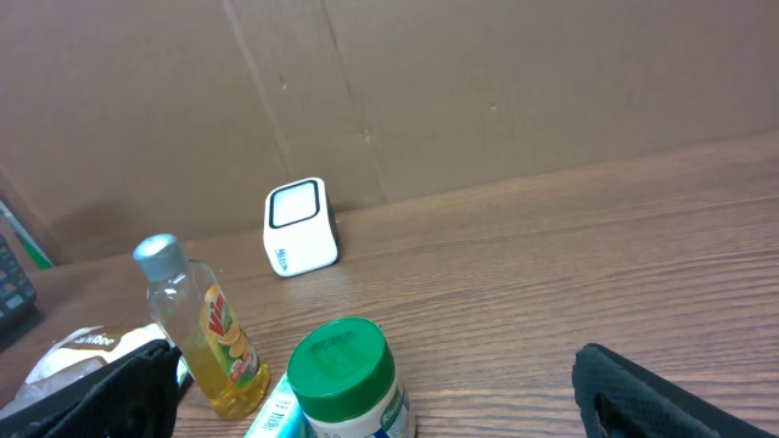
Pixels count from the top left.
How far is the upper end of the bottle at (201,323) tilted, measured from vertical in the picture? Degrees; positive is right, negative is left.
-30
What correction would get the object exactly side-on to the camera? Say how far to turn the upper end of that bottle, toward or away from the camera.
turn it 22 degrees away from the camera
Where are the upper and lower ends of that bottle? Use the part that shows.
(151,236) and (251,410)
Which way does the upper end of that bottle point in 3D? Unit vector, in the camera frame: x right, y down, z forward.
x=-0.31, y=-0.89, z=-0.33
